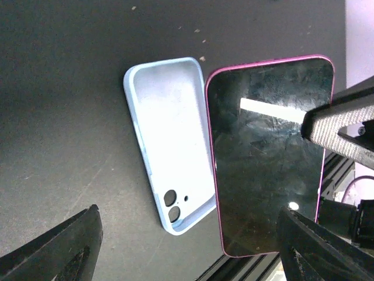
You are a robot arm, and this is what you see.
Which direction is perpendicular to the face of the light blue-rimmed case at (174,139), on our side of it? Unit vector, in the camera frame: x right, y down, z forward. x=0.66, y=0.06, z=-0.75
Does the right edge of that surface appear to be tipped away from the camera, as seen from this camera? yep
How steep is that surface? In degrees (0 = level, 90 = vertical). 0 degrees
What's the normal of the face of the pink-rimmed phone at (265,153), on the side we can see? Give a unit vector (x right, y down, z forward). x=0.03, y=0.39, z=-0.92
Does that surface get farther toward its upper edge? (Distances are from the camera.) nope
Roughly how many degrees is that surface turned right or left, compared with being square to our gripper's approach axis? 3 degrees right
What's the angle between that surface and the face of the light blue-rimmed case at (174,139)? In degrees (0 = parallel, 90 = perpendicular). 43 degrees
